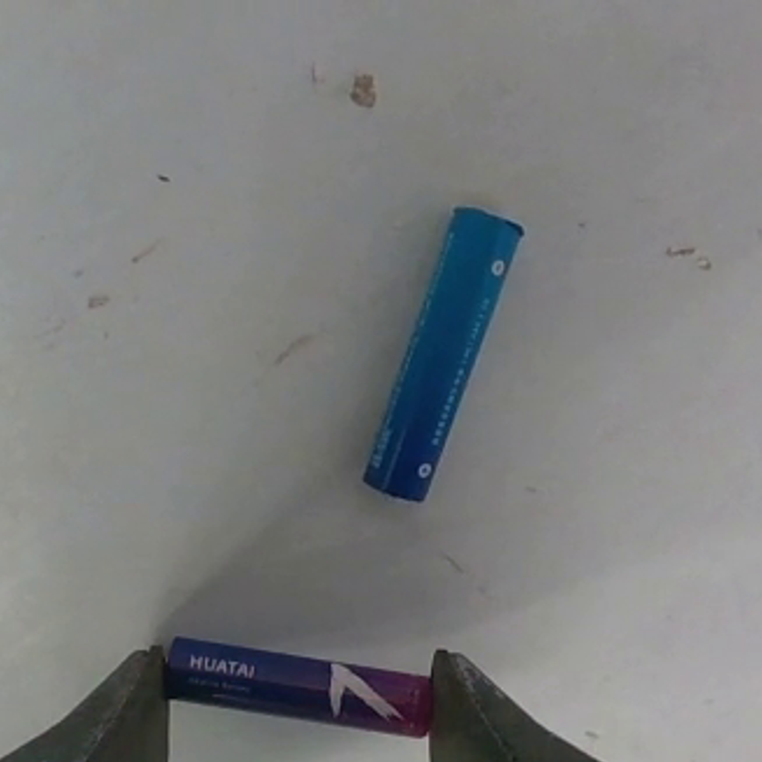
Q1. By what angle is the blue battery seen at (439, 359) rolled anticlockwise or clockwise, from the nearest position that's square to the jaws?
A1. 21 degrees clockwise

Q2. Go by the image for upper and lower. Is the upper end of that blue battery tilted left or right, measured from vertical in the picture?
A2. right

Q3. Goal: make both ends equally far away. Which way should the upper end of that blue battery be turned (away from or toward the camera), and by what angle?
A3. turn it 3 degrees away from the camera

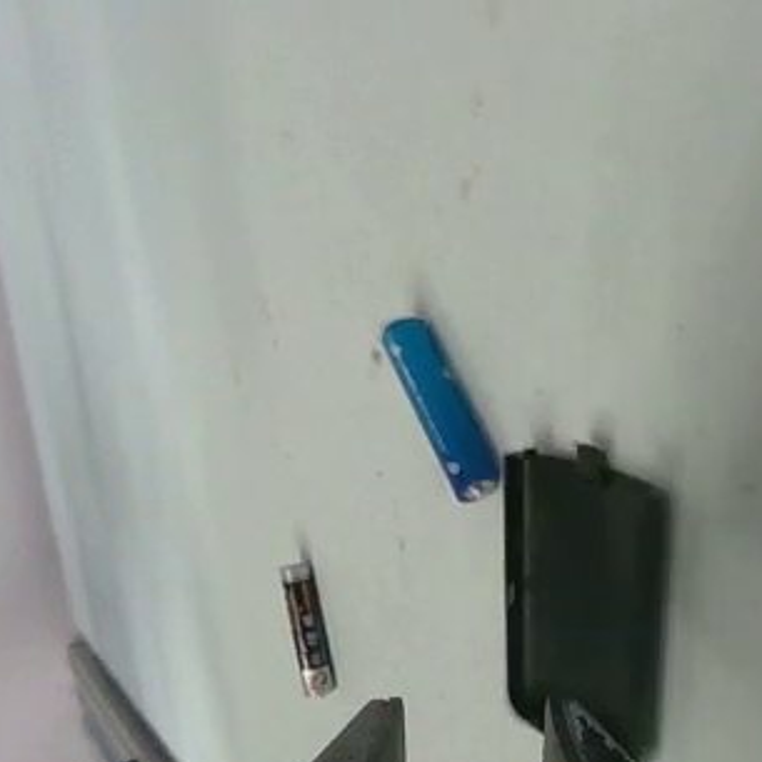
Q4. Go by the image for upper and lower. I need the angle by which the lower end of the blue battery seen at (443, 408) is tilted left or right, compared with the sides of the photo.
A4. 27 degrees right

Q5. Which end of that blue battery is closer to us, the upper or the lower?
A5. lower

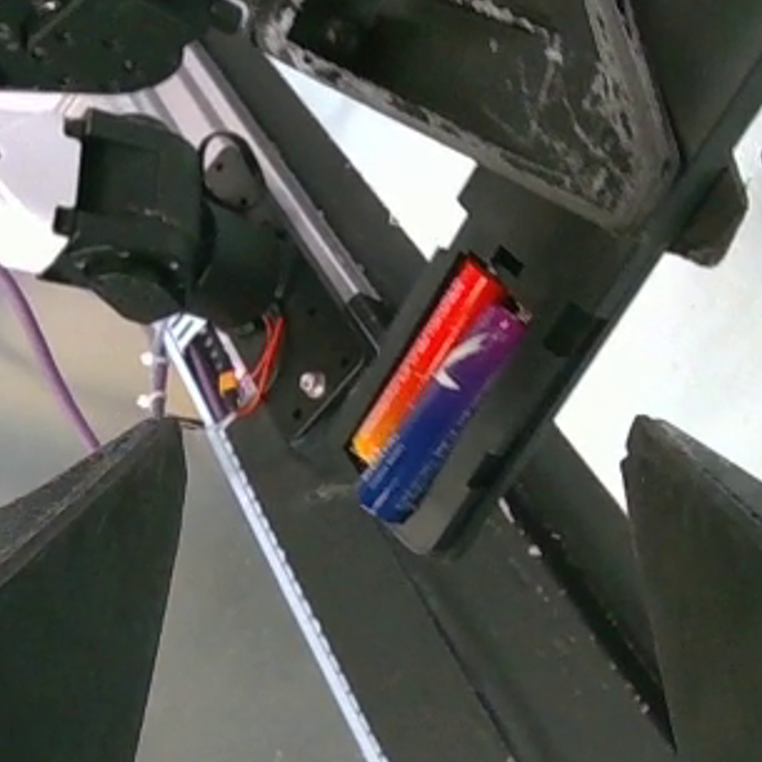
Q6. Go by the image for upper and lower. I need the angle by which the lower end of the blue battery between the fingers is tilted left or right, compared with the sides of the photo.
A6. 34 degrees left

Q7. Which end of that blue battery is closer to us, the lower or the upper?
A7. upper

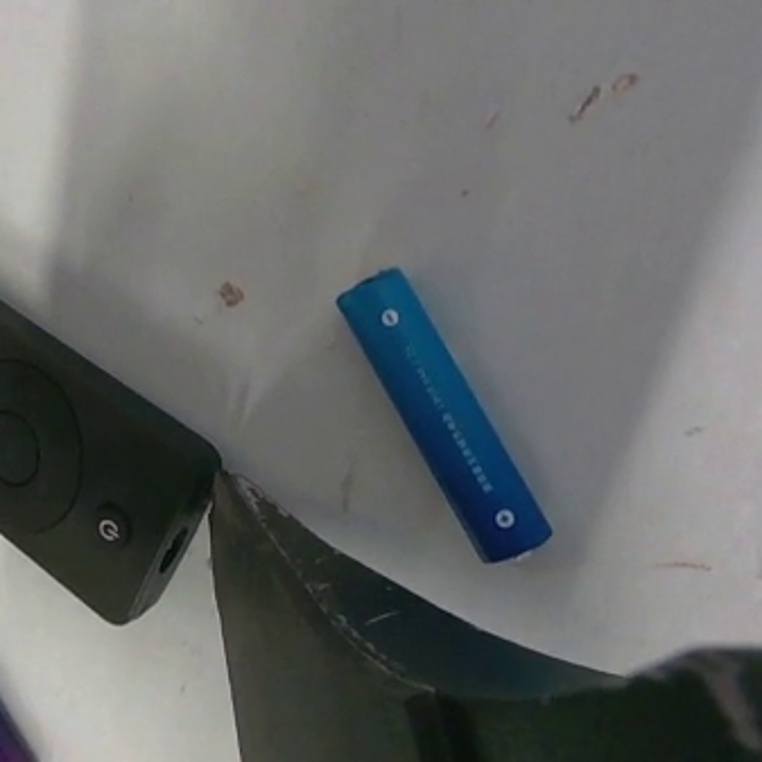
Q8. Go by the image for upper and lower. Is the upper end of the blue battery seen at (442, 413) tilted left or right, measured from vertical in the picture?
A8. left

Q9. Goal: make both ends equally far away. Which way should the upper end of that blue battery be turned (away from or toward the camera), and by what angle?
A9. turn it 3 degrees away from the camera

